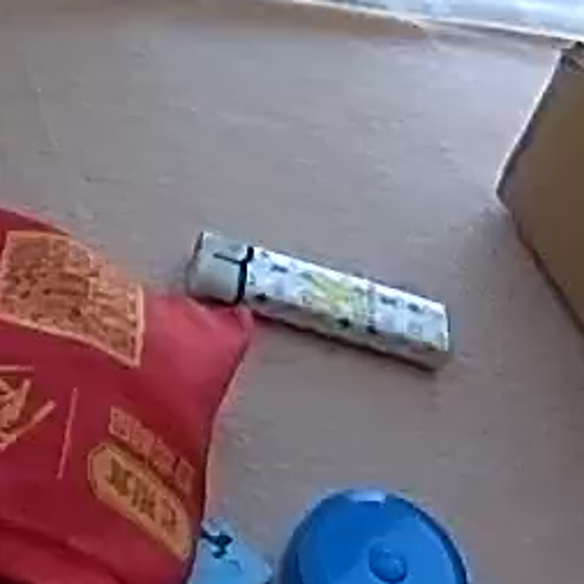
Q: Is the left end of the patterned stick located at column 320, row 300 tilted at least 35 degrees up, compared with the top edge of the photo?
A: nope
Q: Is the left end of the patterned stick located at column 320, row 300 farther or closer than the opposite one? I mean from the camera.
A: closer
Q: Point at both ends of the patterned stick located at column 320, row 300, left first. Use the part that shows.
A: column 188, row 258 and column 452, row 343
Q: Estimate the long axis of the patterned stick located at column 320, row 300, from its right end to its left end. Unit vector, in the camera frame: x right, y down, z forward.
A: x=-0.94, y=-0.28, z=-0.21
